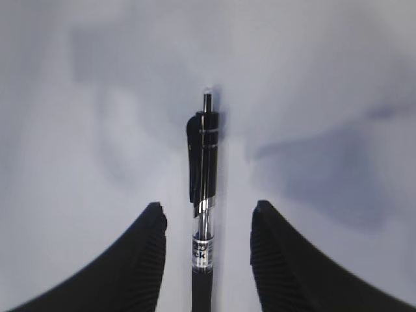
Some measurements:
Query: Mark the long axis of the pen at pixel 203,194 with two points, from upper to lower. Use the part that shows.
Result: 205,90 and 200,311
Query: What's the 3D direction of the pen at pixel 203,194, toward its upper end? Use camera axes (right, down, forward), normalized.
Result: x=0.02, y=-0.96, z=-0.28
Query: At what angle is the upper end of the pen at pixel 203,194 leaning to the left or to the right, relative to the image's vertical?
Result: 1 degree right
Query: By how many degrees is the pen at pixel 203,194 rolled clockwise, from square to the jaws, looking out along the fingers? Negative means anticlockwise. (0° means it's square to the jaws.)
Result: 1
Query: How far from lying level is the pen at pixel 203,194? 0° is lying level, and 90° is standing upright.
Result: 1 degree
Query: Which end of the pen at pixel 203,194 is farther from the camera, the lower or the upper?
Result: lower
